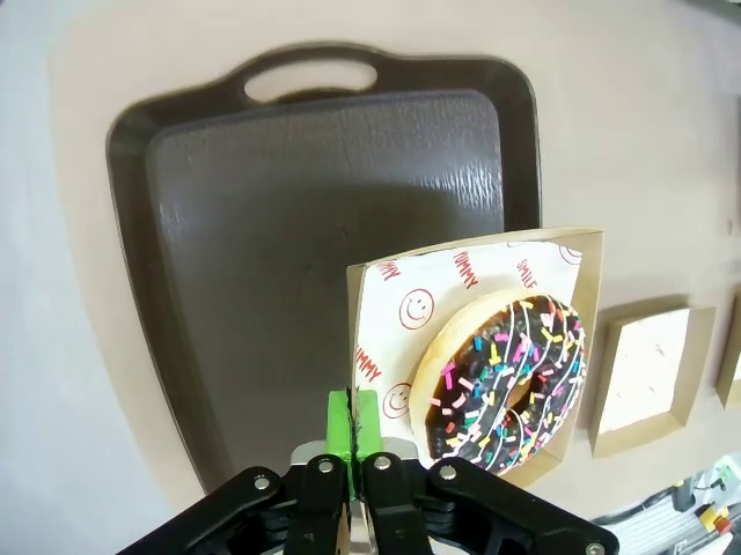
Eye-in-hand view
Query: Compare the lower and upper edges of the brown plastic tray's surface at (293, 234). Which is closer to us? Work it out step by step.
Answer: Normal (right, down, forward): [0.06, 0.28, -0.96]
Result: Upper
